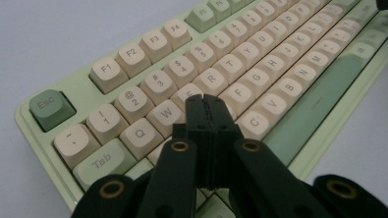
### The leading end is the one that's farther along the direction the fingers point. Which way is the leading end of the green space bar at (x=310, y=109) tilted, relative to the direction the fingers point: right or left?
Right

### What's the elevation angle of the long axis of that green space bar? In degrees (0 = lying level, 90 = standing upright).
1 deg

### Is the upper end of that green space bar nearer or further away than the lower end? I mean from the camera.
Further away

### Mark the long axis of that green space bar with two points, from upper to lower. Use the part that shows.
(x=355, y=57) and (x=272, y=154)

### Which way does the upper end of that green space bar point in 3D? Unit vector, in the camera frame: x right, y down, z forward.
[0.71, -0.58, 0.40]

